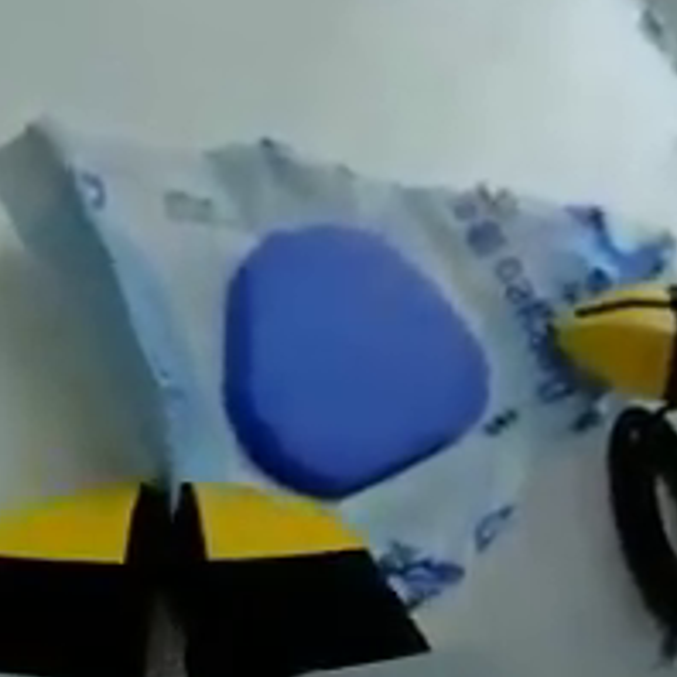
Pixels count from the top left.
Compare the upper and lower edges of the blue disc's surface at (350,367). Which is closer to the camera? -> The lower edge.
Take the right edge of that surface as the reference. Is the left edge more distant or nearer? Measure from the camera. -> Nearer.
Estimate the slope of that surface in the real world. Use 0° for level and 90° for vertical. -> 5 degrees.
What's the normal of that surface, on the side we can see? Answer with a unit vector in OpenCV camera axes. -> x=0.69, y=-0.34, z=-0.65
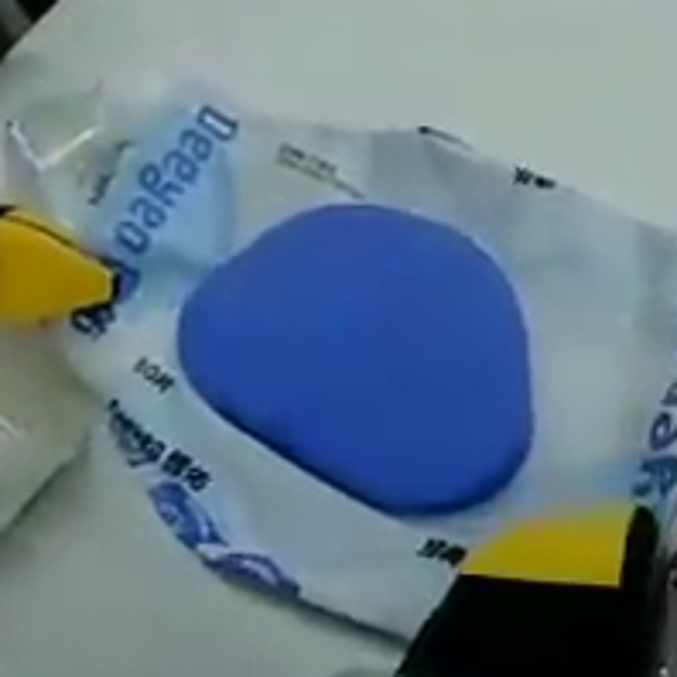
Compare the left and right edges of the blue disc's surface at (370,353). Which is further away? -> The left edge.
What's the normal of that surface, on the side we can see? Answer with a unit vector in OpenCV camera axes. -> x=-0.50, y=-0.45, z=-0.74
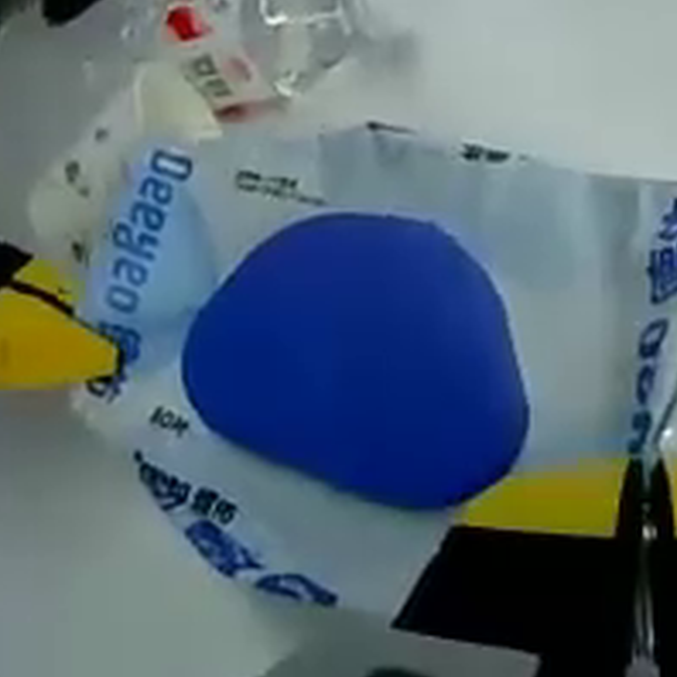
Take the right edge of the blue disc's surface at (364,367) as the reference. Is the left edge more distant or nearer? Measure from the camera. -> More distant.
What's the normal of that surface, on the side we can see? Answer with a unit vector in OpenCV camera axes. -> x=-0.64, y=-0.27, z=-0.72
